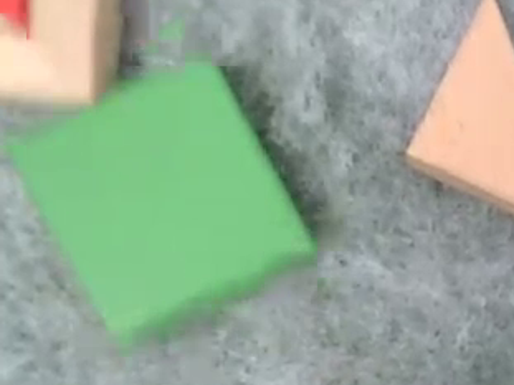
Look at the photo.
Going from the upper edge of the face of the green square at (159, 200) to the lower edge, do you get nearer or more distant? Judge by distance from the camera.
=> nearer
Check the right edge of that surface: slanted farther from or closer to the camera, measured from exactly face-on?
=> closer
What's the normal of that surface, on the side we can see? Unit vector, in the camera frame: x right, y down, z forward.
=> (-0.15, -0.18, -0.97)
